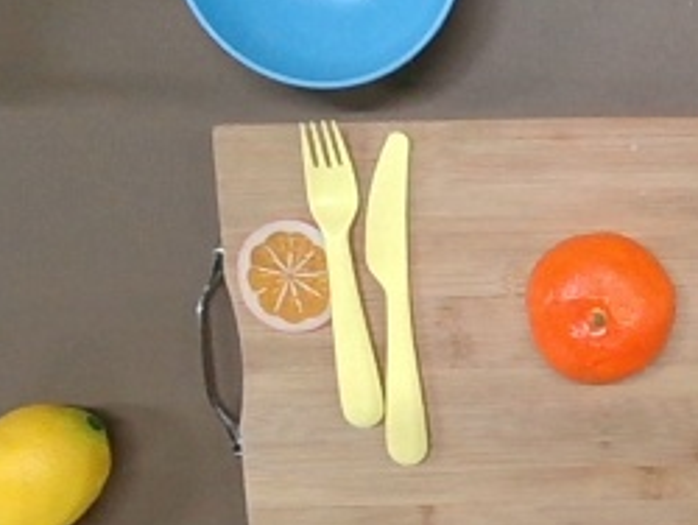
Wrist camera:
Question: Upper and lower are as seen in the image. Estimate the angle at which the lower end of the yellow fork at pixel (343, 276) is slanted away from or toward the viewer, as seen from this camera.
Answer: away from the viewer by 5 deg

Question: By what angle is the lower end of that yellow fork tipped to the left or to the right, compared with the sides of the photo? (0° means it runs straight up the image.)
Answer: to the right by 8 deg

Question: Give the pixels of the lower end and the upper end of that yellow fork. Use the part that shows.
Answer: (363, 427) and (322, 122)

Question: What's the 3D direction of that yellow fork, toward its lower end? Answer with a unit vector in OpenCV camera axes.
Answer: (0.12, 0.99, 0.07)

